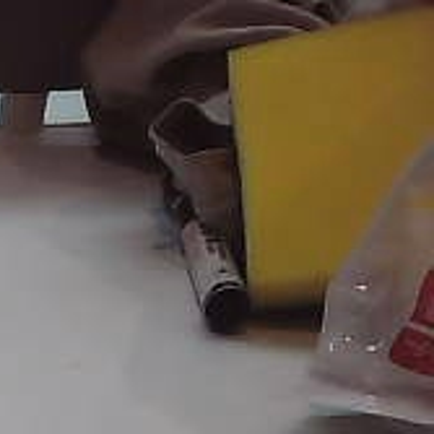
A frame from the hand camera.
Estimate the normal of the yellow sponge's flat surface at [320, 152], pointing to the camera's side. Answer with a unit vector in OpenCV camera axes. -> (-0.06, -0.48, -0.88)
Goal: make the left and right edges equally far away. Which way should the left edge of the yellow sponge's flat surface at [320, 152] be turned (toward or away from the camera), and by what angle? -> 0°.
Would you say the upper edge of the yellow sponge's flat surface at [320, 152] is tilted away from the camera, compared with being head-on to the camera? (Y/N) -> Y
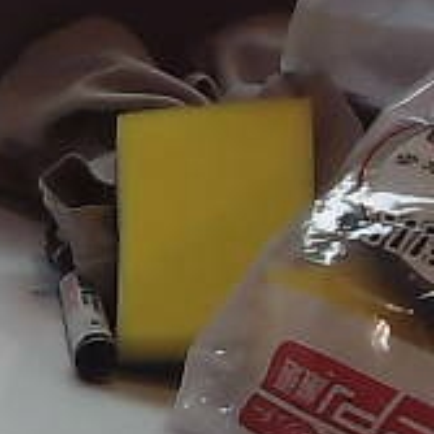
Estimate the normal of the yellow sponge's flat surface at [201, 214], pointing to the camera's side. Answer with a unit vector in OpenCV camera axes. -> (0.08, -0.51, -0.86)
